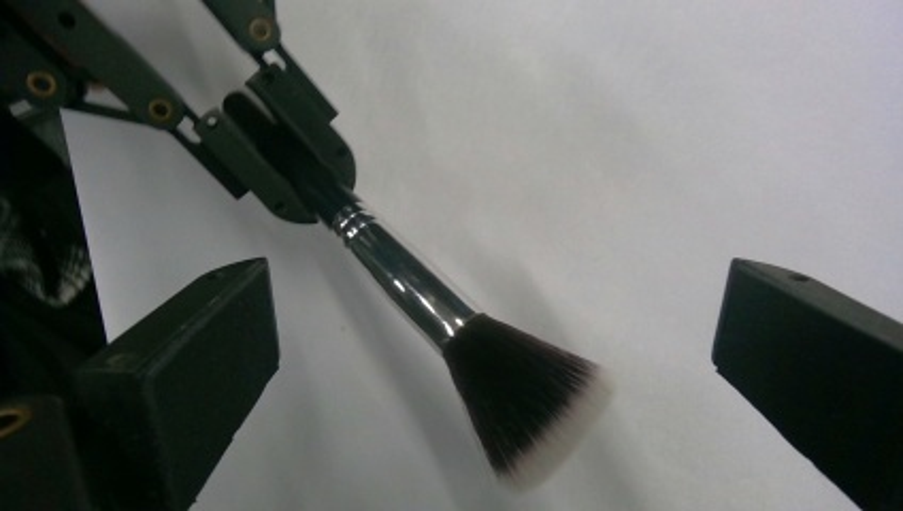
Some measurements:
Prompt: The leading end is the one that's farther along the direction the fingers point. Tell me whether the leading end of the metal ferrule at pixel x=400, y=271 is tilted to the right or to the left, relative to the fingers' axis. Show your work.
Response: Ends: left x=339, y=211; right x=460, y=329
Axis, right to left (right, down, forward): (-0.67, -0.59, 0.44)
Fingers: (-0.01, -0.31, 0.95)
Result: left

